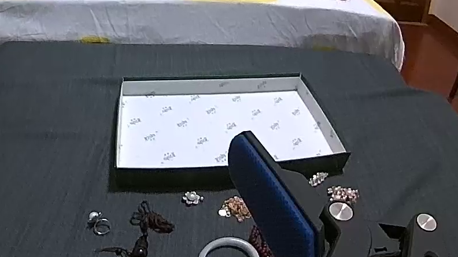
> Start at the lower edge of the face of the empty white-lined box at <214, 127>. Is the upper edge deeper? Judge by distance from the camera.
Yes
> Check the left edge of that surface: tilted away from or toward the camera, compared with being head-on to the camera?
Toward
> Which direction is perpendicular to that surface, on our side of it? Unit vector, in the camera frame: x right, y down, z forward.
(0.15, -0.76, -0.63)
